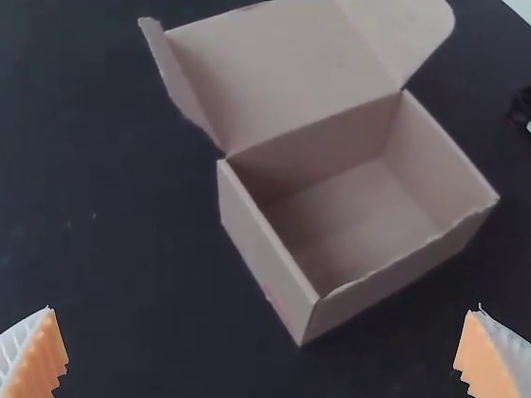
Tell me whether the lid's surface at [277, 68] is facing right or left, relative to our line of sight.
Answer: Right
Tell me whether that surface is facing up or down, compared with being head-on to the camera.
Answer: Up
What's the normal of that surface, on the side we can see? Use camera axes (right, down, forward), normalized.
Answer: x=0.14, y=-0.36, z=-0.92
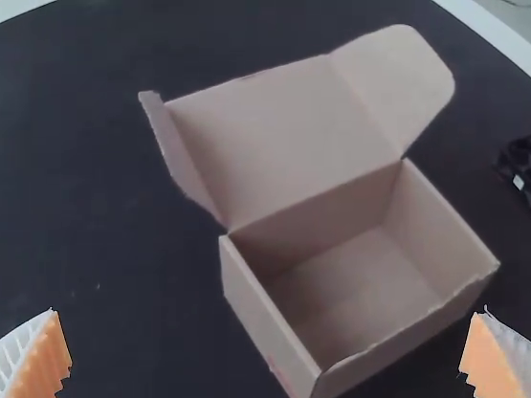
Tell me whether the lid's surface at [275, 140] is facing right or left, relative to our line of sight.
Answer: Right
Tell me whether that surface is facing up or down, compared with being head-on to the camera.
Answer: Up
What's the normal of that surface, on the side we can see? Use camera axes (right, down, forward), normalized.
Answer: x=0.13, y=-0.47, z=-0.88
